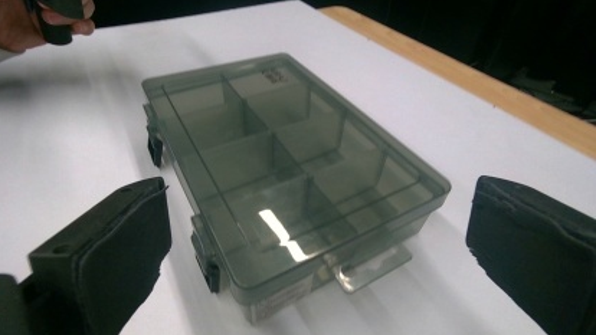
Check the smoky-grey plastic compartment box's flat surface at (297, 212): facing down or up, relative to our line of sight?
up
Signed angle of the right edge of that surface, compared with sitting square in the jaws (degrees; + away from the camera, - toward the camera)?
4
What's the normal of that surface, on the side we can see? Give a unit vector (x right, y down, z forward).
[0.10, -0.77, -0.63]
